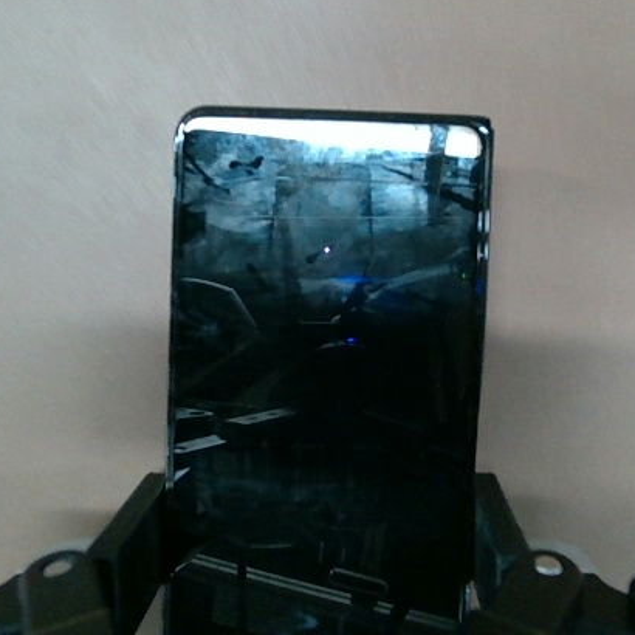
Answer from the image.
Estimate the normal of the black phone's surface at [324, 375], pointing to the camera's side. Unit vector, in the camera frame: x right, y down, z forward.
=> [-0.13, 0.12, -0.98]
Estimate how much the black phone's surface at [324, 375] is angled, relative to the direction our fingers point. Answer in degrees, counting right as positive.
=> -4
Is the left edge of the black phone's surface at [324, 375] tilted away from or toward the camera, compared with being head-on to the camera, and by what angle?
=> away from the camera by 7°
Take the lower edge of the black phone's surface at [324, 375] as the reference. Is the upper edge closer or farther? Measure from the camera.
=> closer
